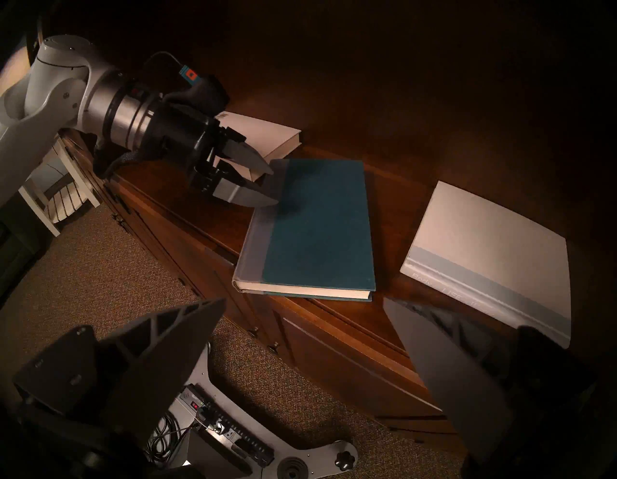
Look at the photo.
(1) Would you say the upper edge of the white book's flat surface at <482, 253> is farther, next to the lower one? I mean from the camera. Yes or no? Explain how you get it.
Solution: Normal (right, down, forward): (-0.02, -0.61, -0.79)
Result: Yes.
